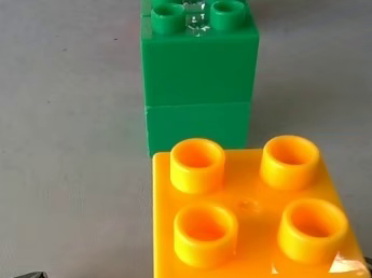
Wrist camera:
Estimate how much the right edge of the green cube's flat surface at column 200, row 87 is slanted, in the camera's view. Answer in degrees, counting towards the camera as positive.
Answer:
-5
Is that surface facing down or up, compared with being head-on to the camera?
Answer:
down
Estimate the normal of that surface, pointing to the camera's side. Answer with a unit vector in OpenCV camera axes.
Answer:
x=0.05, y=0.56, z=-0.82
